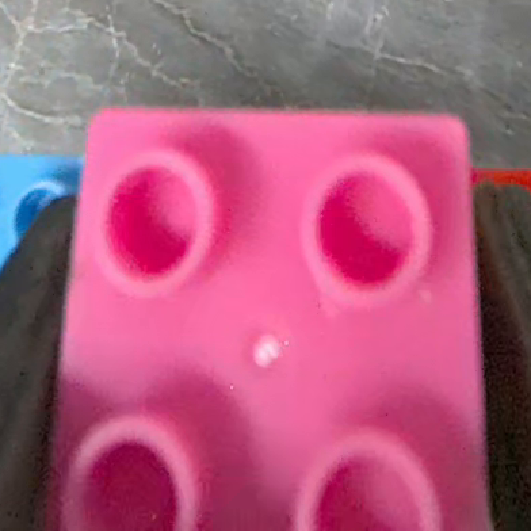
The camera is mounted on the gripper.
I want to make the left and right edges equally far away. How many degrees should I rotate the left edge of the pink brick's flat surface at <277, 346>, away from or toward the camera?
Turn it toward the camera by 5°
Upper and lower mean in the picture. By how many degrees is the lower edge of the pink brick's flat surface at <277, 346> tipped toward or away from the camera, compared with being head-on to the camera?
Away by 4°
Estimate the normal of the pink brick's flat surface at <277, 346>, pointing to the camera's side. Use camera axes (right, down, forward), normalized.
(-0.09, 0.00, -1.00)
